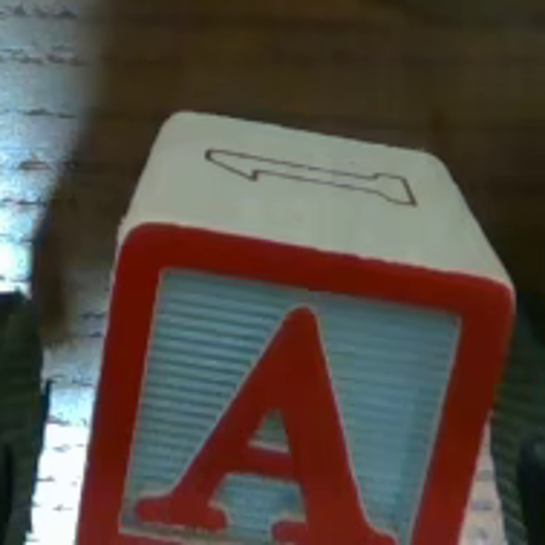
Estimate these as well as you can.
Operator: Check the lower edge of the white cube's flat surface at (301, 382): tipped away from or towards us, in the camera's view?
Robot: away
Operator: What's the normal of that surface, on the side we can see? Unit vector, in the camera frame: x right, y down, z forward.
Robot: (0.01, 0.37, -0.93)
